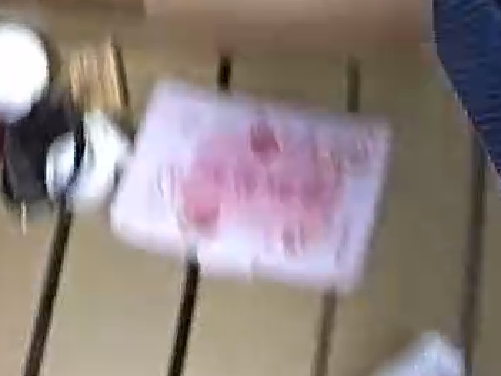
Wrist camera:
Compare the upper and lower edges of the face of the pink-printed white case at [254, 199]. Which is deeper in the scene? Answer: the upper edge
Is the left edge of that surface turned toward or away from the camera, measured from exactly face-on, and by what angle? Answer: 0°
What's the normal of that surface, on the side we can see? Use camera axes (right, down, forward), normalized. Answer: (-0.01, -0.24, -0.97)
